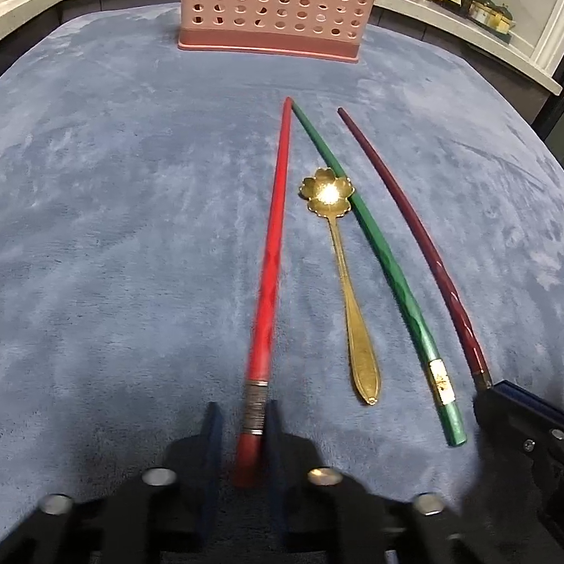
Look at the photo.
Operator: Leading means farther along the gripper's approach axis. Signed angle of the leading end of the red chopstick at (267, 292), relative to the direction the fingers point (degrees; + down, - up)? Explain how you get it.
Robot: Ends: upper (287, 97); lower (242, 487)
Axis, lower to upper (right, down, forward): x=0.08, y=-0.85, z=0.52
Fingers: x=-0.13, y=-0.15, z=0.98
Result: -51
